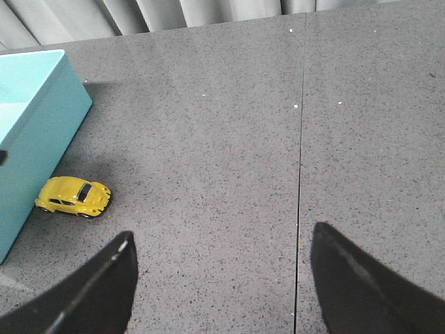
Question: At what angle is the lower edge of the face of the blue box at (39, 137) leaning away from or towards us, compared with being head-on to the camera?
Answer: 4 degrees away from us.

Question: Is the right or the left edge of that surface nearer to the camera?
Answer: The left edge.

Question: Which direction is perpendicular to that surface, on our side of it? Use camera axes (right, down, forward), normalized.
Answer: [0.97, 0.08, -0.23]

